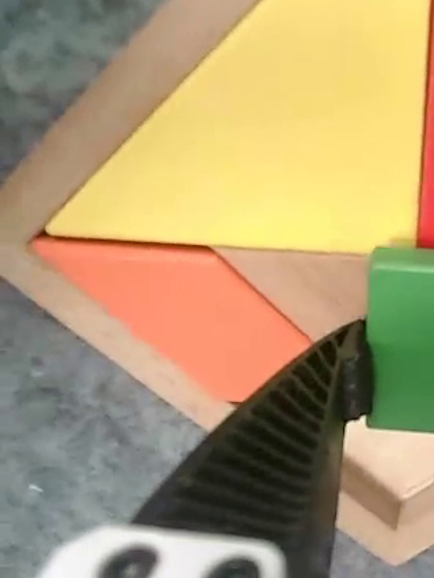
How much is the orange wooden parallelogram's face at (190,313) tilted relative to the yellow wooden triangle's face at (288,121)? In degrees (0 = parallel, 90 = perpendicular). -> 2°
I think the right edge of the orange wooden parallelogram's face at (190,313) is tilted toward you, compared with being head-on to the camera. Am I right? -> yes
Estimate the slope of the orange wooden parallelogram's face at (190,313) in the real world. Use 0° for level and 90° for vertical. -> 1°
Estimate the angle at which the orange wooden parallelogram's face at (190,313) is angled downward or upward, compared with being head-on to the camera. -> downward by 32°
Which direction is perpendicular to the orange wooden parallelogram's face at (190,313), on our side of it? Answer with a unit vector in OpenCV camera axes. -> [-0.27, 0.48, -0.84]
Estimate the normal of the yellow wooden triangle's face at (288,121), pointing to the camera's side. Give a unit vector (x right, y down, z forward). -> [-0.29, 0.50, -0.81]
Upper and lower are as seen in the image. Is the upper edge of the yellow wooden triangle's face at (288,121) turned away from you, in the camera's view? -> no
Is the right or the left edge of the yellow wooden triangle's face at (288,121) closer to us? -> the right edge
